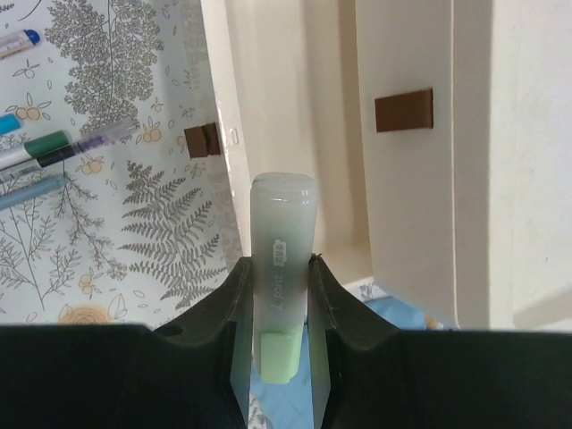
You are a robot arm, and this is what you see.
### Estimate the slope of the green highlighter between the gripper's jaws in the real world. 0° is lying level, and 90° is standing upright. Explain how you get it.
Ends: upper [286, 173]; lower [275, 383]
Axis, lower to upper (right, down, forward): [0.05, -0.92, -0.38]
Up: [0.40, 0.16, -0.90]
Result: 12°

